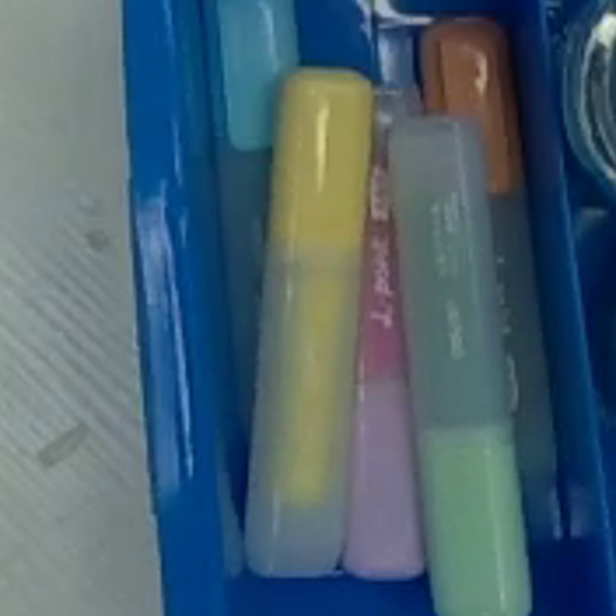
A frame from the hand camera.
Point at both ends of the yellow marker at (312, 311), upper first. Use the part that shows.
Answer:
(328, 70) and (295, 577)
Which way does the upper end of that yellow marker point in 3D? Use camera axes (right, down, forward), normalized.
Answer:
x=0.07, y=-0.99, z=-0.11
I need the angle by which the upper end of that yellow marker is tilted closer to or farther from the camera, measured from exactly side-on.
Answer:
7 degrees closer to the camera
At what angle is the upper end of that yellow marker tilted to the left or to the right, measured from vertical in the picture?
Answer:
4 degrees to the right
